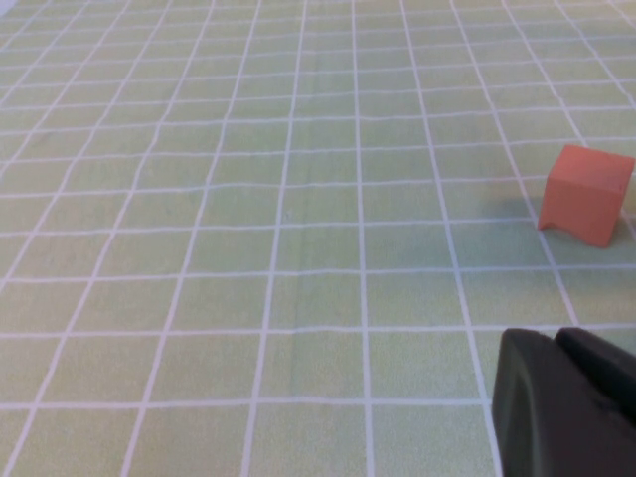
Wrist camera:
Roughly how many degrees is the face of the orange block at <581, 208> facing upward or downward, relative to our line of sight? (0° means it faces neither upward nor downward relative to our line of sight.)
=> 32 deg downward
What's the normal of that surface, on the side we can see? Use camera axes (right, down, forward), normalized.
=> (-0.50, 0.55, -0.67)
